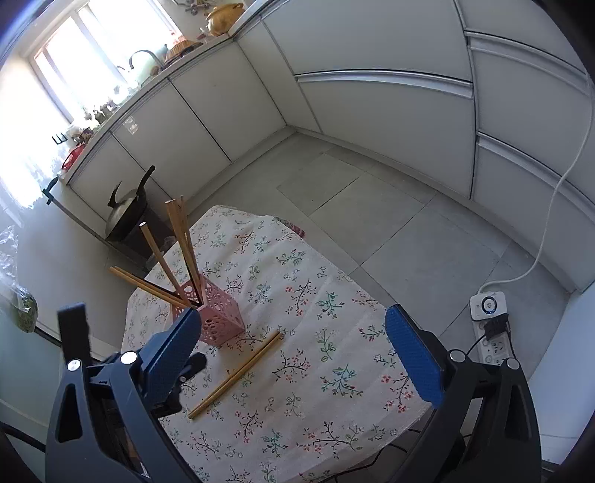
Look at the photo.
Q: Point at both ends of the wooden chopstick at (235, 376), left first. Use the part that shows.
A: (189, 417) and (280, 332)
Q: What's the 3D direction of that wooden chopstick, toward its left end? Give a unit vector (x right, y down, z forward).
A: x=-0.67, y=0.72, z=-0.17
